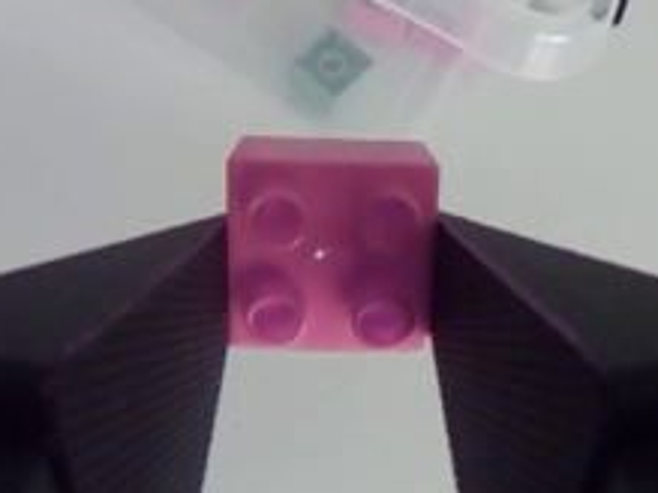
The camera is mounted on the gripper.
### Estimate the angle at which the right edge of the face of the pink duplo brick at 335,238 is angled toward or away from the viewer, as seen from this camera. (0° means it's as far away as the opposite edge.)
Away by 1°

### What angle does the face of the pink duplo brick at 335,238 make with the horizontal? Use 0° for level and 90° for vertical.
32°

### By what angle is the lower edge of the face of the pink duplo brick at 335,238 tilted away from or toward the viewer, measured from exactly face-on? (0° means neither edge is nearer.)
Away by 17°

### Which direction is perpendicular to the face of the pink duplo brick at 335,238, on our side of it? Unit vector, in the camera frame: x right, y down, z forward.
[0.01, 0.30, -0.95]

